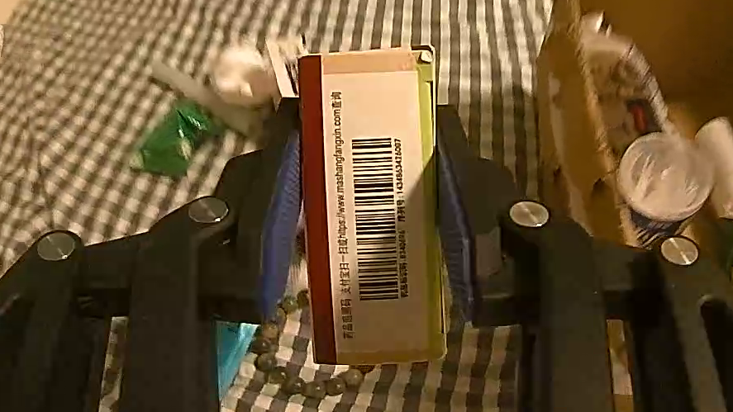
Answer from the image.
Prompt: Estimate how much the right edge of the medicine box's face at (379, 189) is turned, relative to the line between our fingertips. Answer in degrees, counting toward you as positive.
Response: 3

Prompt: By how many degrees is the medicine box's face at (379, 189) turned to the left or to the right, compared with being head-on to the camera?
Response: 1 degree left

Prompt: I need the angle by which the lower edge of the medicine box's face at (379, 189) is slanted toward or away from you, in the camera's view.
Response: 5 degrees away

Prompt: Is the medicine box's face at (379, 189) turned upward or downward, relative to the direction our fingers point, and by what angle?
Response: 33 degrees up

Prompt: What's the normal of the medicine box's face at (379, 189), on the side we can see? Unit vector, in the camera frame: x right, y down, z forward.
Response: (-0.05, 0.12, -0.99)

